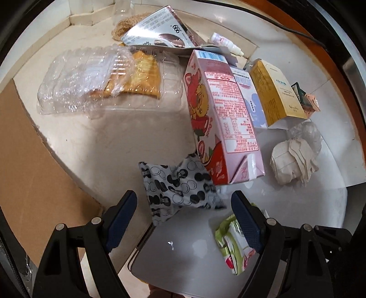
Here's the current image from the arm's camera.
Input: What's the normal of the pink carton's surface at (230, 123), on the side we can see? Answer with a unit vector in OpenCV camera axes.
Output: x=0.20, y=-0.27, z=-0.94
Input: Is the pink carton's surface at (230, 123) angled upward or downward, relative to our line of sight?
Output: Up
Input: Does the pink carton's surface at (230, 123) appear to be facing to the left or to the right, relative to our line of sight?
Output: Right
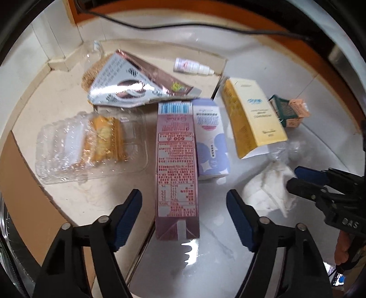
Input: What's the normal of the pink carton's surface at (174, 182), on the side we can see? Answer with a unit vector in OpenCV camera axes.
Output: x=0.08, y=-0.35, z=-0.94
